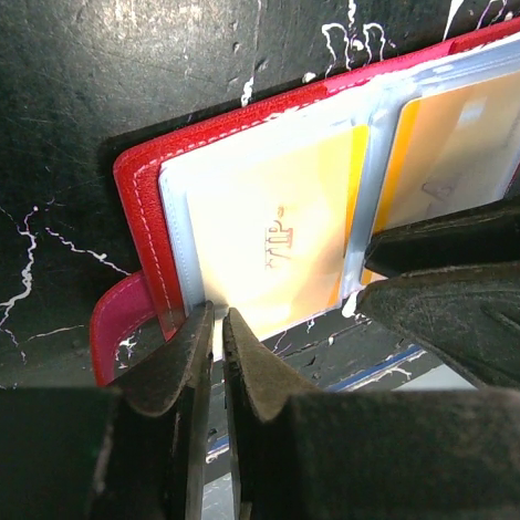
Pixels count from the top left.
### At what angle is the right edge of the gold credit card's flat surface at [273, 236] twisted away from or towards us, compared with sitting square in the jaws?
away by 25 degrees

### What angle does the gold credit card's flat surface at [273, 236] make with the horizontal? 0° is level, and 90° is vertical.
2 degrees

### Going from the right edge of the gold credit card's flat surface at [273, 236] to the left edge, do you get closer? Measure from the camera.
yes

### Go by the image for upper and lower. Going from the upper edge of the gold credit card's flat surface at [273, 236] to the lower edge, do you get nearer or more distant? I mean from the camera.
more distant

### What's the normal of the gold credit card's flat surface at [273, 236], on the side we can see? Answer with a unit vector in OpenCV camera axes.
[0.48, 0.66, -0.59]

